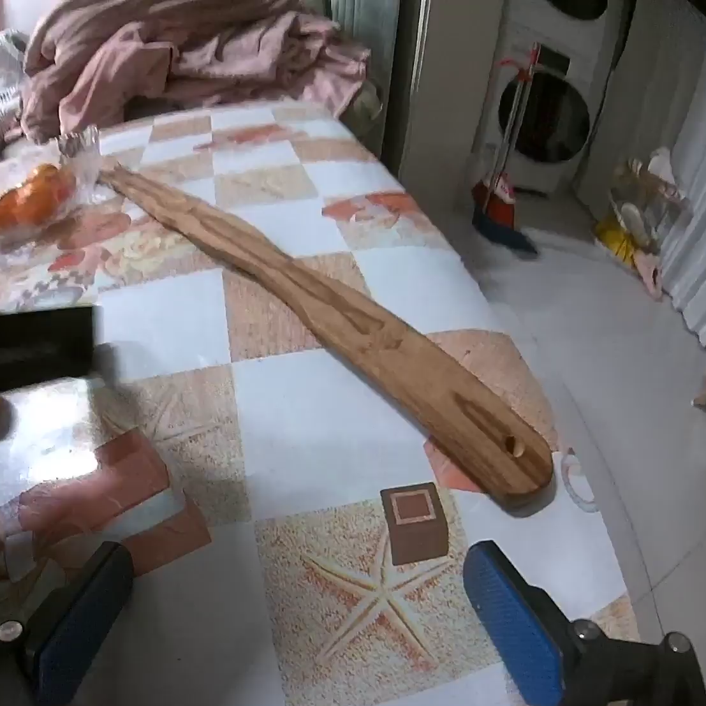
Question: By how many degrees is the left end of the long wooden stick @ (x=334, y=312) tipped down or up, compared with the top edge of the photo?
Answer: up by 36°

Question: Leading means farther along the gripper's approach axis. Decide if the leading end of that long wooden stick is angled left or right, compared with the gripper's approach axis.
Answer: left

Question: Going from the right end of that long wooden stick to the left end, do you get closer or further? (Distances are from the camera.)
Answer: further

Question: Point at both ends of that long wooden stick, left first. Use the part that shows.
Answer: (x=102, y=171) and (x=543, y=489)

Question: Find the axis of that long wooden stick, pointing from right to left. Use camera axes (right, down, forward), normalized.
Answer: [-0.72, -0.57, 0.39]

